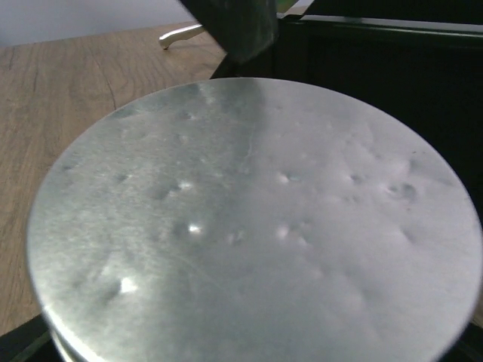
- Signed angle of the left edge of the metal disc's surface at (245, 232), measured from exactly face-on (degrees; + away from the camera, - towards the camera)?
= -1
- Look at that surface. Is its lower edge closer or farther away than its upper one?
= Closer.
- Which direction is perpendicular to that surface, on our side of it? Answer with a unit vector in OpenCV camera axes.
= (0.00, -0.71, -0.70)
